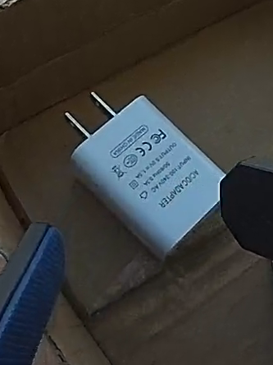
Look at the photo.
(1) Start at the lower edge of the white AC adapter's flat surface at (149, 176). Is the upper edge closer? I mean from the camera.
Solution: No
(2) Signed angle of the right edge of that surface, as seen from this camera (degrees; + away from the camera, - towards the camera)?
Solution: 9
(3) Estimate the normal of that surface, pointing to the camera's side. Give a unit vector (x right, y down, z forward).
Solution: (0.12, -0.33, -0.94)
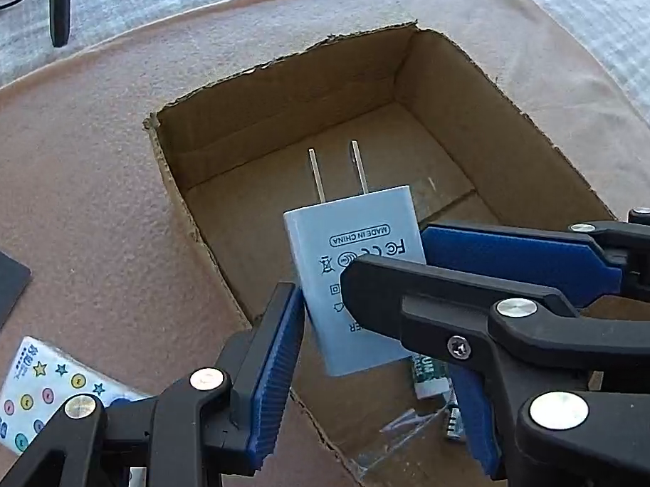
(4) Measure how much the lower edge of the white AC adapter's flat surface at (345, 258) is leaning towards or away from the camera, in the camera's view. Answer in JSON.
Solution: {"direction": "towards", "degrees": 4}
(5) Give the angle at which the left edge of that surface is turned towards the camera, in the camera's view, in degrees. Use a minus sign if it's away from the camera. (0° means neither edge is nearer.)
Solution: 6
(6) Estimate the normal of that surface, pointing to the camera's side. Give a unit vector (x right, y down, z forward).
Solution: (0.07, -0.10, -0.99)
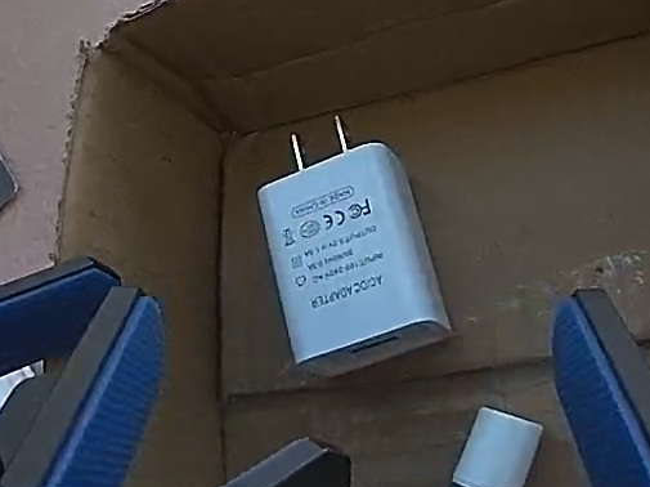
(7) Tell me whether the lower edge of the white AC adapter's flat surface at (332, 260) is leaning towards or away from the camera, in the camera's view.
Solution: Towards
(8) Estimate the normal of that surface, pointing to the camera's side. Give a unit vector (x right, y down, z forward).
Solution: (-0.34, -0.28, -0.90)
